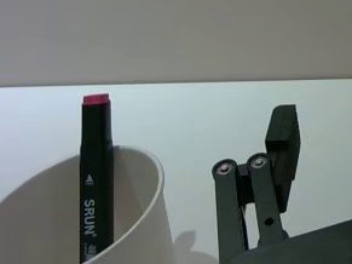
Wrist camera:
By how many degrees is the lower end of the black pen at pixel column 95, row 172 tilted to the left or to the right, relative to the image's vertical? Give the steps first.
Ends: lower column 95, row 258; upper column 96, row 95
Result: 0 deg
